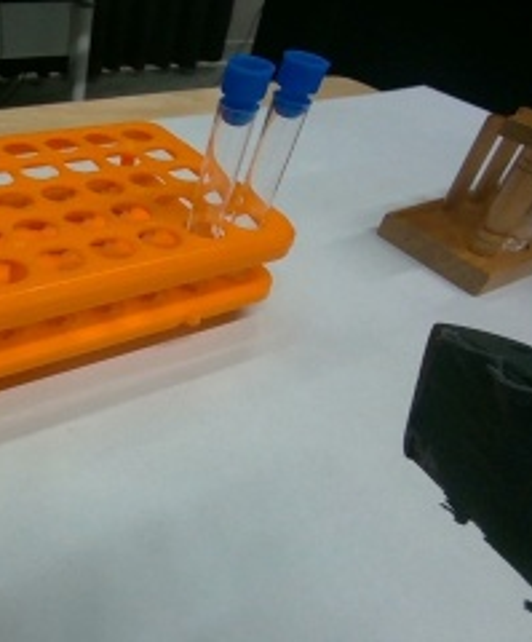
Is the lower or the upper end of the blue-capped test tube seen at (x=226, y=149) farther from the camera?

Lower

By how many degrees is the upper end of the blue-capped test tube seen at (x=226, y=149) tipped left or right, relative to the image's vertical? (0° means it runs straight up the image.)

Right by 16 degrees

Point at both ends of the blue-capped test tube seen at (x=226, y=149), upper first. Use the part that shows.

(x=252, y=56) and (x=202, y=235)

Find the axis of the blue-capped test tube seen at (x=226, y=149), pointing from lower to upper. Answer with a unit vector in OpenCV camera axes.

x=0.29, y=-0.72, z=-0.63

